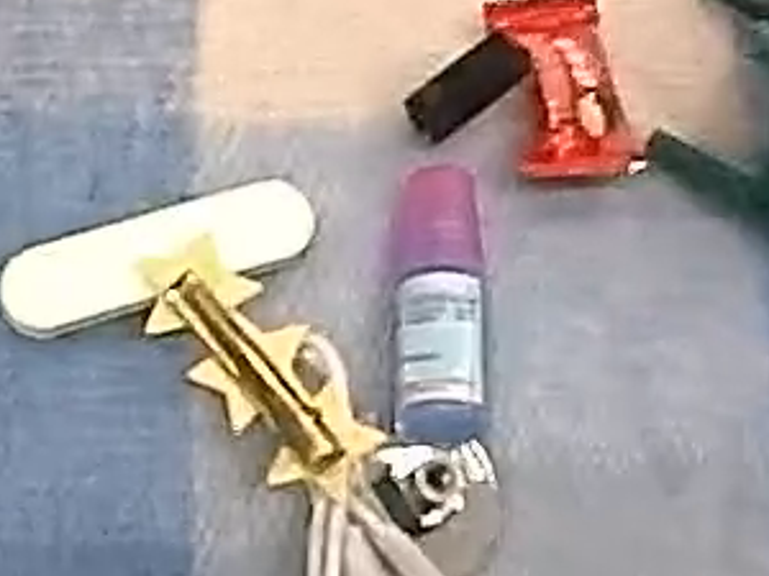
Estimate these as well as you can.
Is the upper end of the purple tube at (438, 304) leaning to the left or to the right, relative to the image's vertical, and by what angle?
to the left by 2°
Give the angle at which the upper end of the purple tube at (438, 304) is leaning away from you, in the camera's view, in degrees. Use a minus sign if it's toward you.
29
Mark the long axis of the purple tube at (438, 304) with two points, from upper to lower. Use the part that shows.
(434, 164) and (442, 444)
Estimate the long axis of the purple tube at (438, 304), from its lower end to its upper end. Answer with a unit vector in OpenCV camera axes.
(-0.01, -0.87, 0.50)
